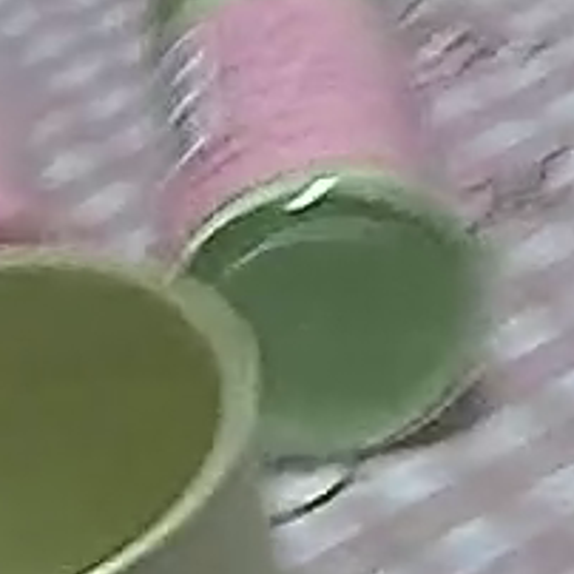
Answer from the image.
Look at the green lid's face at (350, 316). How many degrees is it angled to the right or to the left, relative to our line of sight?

9° right.

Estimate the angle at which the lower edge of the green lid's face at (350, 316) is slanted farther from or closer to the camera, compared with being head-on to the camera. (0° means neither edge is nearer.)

33° farther.

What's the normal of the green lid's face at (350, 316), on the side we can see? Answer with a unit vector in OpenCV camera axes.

[0.10, 0.52, -0.85]

